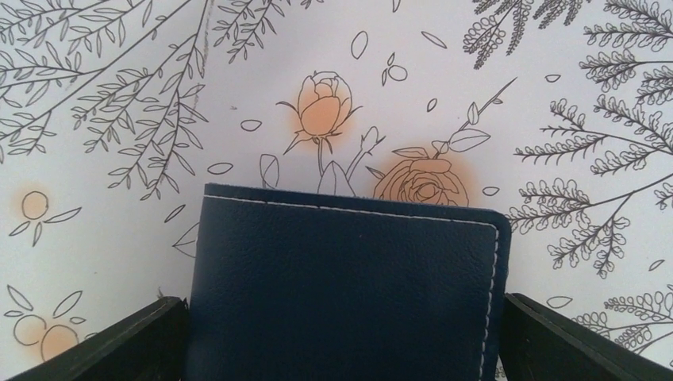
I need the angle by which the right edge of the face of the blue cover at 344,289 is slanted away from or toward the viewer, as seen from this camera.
Toward by 3°

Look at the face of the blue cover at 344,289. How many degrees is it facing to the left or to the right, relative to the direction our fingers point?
Left by 2°

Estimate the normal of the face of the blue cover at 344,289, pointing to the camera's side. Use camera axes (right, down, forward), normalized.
x=-0.07, y=0.01, z=-1.00

